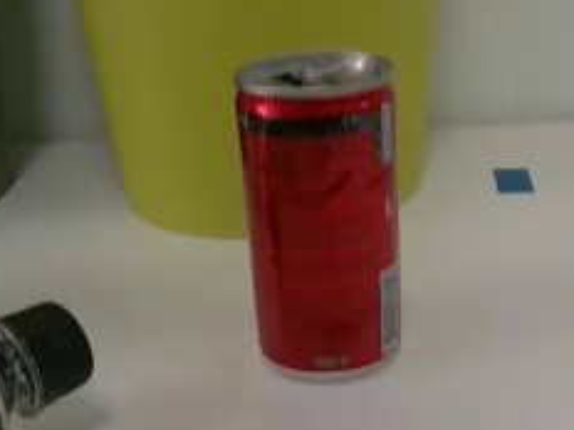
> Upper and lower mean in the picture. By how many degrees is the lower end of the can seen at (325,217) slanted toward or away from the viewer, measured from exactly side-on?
24° away
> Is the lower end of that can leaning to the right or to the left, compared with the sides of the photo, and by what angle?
3° right
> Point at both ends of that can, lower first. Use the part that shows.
(333,376) and (316,52)
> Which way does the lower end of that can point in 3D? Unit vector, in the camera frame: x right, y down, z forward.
(0.06, 0.92, 0.39)
